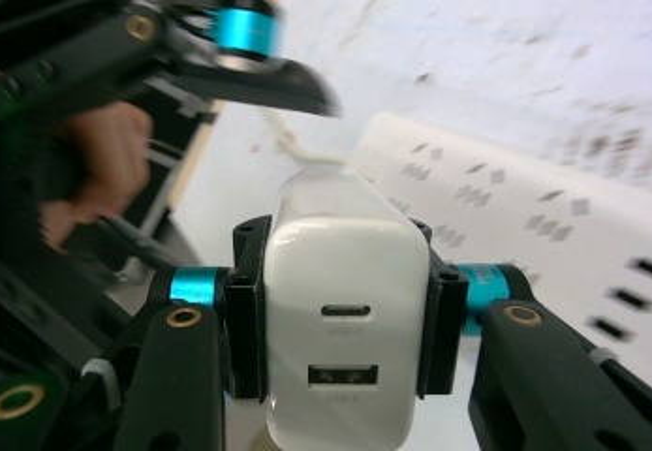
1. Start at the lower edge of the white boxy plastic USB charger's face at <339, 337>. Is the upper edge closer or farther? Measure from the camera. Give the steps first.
Normal (right, down, forward): (0.06, 0.23, -0.97)
Result: closer
